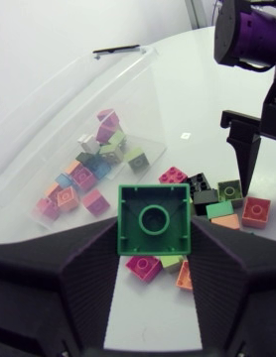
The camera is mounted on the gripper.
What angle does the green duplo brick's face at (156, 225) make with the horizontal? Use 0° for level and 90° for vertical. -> 34°
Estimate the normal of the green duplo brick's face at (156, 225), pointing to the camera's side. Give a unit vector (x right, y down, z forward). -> (-0.01, -0.20, -0.98)
